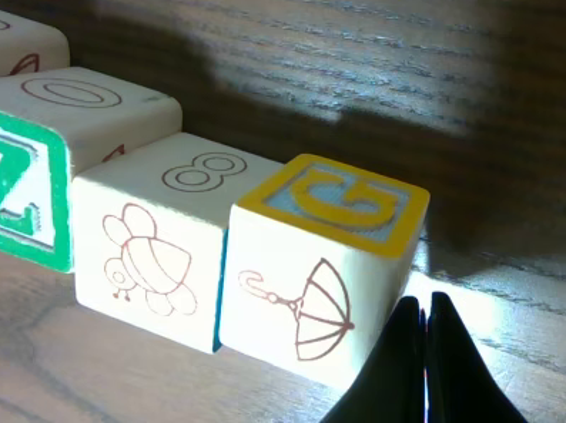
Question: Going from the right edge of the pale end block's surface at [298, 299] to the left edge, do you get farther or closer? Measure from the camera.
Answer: Farther.

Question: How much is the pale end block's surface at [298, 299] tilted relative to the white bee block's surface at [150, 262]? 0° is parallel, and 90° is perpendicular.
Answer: 2°.

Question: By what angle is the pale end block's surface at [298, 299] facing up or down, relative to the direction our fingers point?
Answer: Up by 7°.

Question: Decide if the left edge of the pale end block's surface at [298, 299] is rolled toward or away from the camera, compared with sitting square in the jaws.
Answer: Away from the camera.

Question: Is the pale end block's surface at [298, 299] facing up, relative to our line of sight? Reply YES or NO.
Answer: NO

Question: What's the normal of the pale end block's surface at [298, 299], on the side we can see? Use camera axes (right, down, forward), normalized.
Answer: [-0.43, 0.39, -0.82]

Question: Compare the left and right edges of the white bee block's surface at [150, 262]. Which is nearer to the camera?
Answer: The right edge.

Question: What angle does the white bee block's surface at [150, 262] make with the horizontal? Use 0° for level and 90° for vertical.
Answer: 0°.

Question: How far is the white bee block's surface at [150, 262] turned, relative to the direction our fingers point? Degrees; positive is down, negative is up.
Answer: -6

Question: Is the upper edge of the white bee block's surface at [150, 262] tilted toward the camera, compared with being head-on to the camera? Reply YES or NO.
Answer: YES

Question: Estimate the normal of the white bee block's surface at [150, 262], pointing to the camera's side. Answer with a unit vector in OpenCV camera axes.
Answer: [-0.45, 0.40, -0.80]

